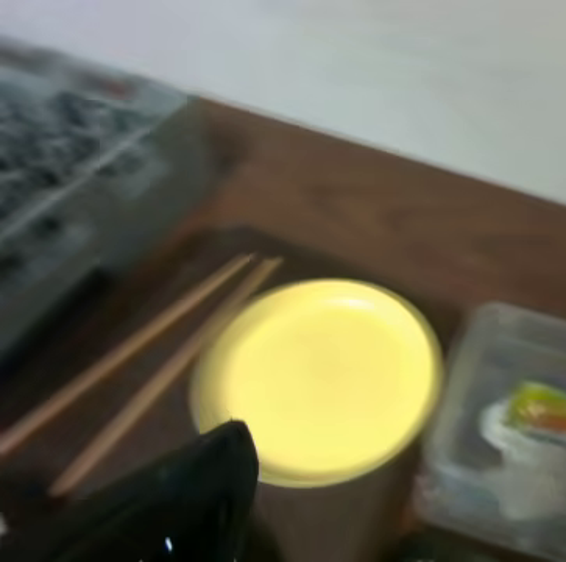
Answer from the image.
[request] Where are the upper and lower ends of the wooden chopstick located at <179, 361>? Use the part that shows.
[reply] <277, 256> and <52, 495>
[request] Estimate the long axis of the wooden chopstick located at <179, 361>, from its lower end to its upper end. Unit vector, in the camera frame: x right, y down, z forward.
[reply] [0.57, -0.69, 0.45]
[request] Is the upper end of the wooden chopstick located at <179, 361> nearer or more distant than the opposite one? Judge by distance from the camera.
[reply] more distant
